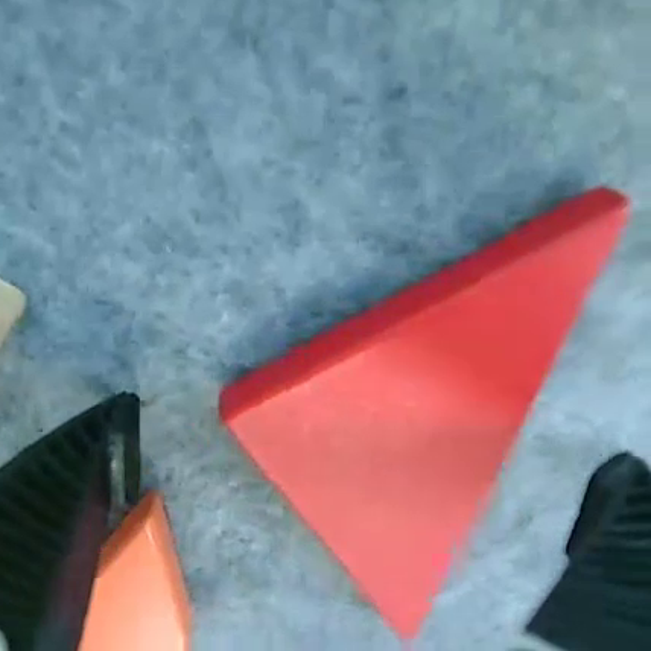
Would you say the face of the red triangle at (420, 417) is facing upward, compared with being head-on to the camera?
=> no
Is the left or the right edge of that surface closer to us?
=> left
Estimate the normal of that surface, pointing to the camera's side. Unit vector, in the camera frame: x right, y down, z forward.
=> (0.16, 0.45, -0.88)
